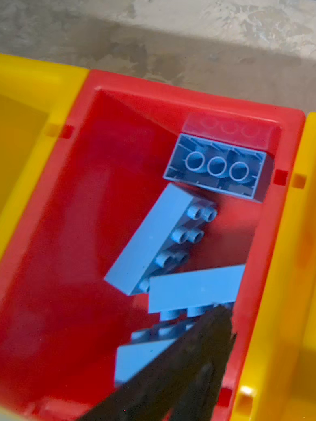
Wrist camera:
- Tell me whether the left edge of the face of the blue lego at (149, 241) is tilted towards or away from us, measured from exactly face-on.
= away from us
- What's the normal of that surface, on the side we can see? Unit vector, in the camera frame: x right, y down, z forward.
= x=-0.58, y=-0.13, z=-0.81
